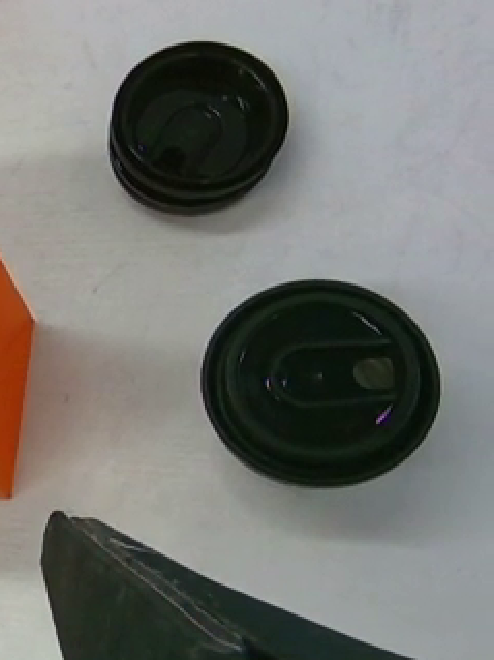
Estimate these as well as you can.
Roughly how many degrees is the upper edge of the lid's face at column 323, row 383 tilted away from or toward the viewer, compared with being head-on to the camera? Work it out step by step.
Normal (right, down, forward): [-0.01, -0.27, -0.96]
Result: Away by 12°
